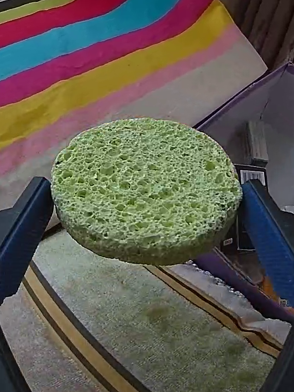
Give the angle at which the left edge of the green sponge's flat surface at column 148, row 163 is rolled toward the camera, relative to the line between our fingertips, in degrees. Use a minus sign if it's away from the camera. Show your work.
Normal (right, down, forward): (0.08, -0.54, -0.84)
Line between the fingertips: (1.00, 0.00, 0.02)
Result: 4
